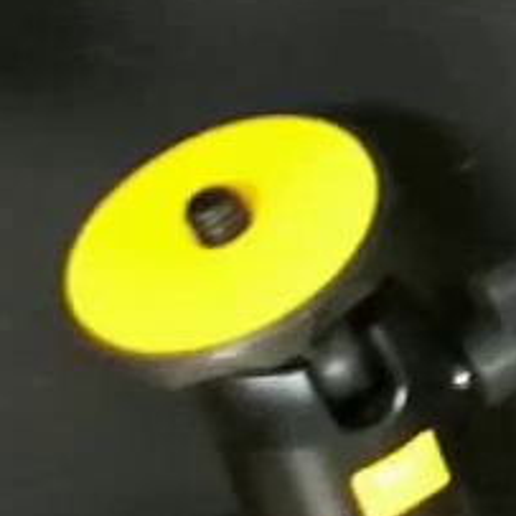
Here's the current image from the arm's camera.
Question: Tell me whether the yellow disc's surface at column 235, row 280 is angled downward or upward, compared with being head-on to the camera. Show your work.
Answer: Normal (right, down, forward): x=-0.38, y=-0.59, z=-0.71
Result: up

